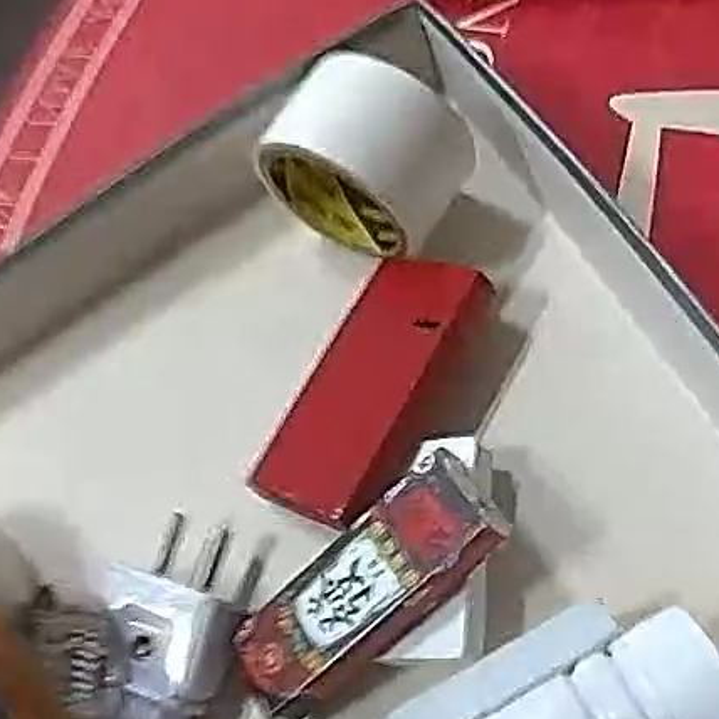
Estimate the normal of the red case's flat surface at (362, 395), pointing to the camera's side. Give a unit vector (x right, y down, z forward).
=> x=-0.47, y=-0.54, z=-0.70
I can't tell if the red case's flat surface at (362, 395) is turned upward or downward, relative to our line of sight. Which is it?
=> up
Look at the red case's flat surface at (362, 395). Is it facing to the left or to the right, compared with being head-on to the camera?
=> left
